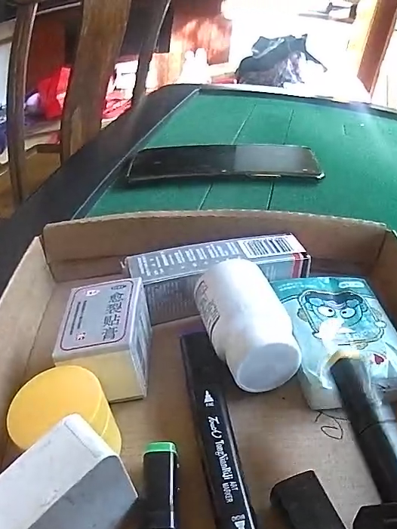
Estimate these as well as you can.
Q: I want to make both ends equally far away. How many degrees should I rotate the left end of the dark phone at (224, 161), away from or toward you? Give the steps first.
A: Ends: left (125, 169); right (323, 163)
Axis, right to left (right, down, forward): x=-1.00, y=0.06, z=-0.05
Result: Turn it 6 degrees away from me.
